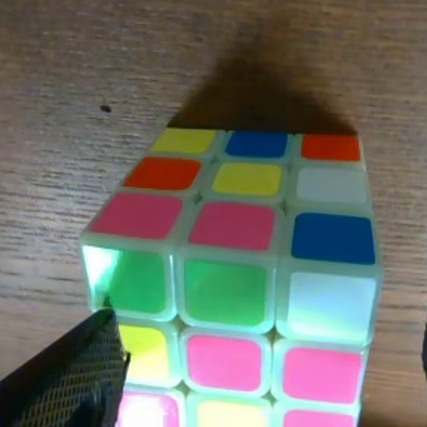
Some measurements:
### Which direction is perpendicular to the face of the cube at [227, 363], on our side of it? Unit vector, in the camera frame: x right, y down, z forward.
x=-0.24, y=0.51, z=-0.83

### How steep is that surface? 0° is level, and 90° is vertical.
2°

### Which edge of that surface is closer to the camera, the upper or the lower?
the upper edge

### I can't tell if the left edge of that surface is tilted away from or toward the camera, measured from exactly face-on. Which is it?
away from the camera

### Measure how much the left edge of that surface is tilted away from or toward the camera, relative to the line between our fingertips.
7° away from the camera

